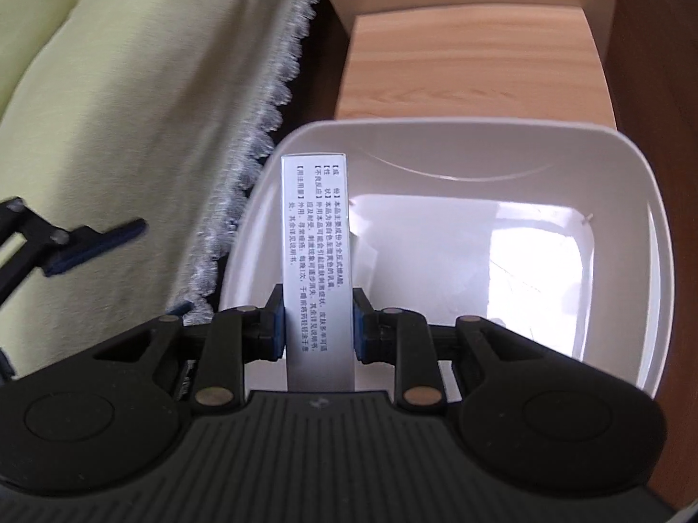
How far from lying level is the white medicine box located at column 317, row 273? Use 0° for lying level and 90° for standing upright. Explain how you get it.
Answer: Ends: lower column 319, row 392; upper column 315, row 153
Axis, upper to lower (right, down, forward): x=0.02, y=1.00, z=-0.02
Up: x=-0.33, y=-0.21, z=-0.92
Result: 12°
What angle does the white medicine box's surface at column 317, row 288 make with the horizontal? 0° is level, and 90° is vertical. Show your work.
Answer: Normal (right, down, forward): x=0.15, y=-0.02, z=-0.99
Up: x=-0.33, y=-0.21, z=-0.92
Result: 30°
